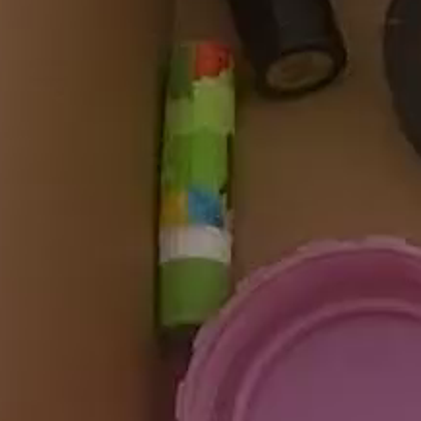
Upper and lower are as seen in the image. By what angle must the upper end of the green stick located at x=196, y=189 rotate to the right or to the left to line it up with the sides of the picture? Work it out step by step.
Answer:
Ends: upper x=202, y=40; lower x=191, y=337
Result: turn it to the left by 2 degrees
